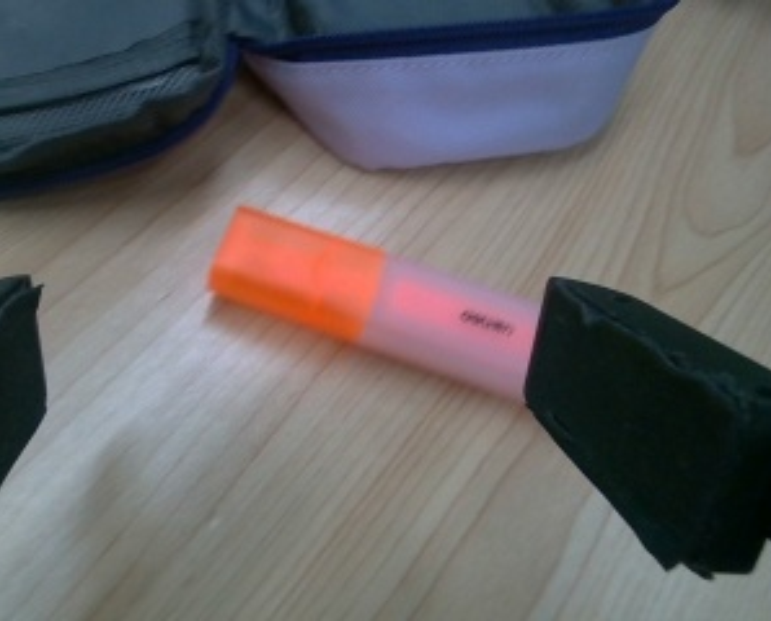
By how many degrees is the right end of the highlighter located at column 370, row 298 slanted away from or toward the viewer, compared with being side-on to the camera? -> 6° away
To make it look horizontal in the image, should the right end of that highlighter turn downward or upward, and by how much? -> Turn it 20° up
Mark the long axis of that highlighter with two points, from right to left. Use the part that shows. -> column 538, row 359 and column 219, row 243
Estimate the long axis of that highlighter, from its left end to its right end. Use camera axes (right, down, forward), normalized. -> x=0.93, y=0.35, z=0.12
